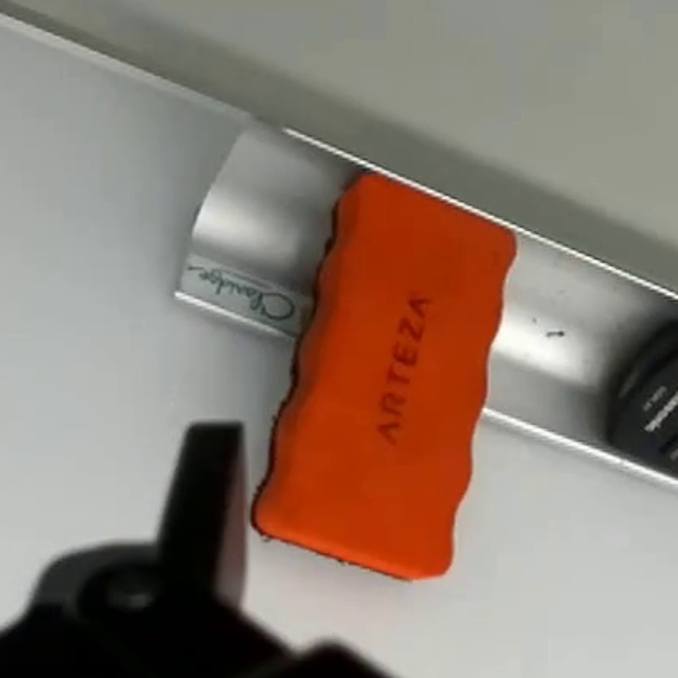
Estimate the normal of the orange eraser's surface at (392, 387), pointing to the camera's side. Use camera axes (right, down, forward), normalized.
[0.36, -0.26, -0.90]
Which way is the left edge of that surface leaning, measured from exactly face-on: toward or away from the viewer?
Toward the viewer
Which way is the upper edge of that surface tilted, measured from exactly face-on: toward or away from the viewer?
Away from the viewer
